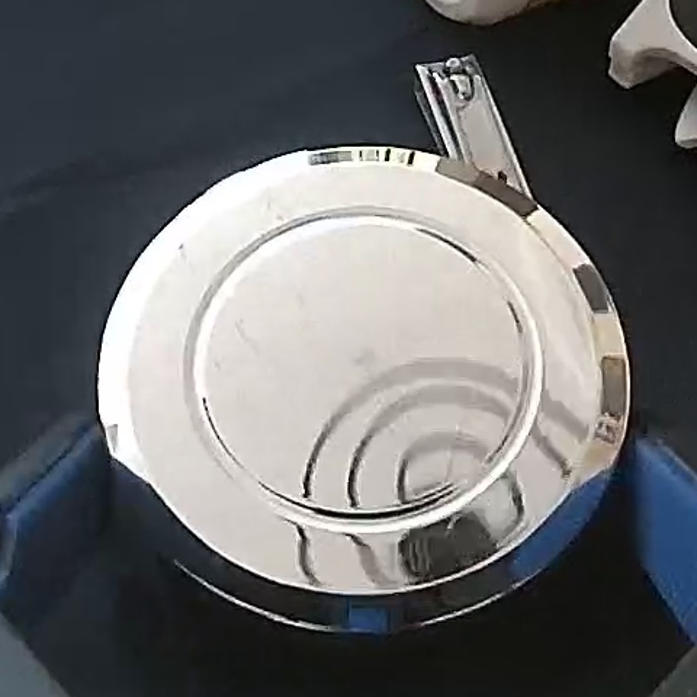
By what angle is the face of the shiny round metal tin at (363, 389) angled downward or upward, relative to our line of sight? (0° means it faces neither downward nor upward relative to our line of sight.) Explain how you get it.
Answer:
Normal (right, down, forward): x=0.01, y=-0.40, z=-0.92
Result: Upward by 21 deg.
